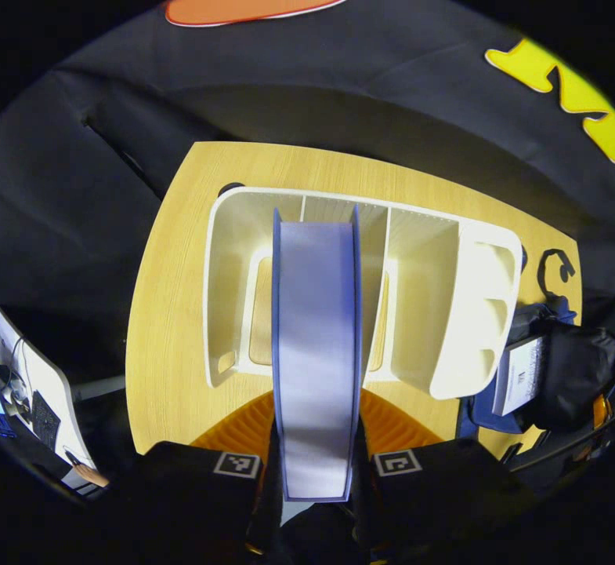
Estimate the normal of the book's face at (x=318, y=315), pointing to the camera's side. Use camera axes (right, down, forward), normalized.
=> (-0.02, -0.10, -1.00)
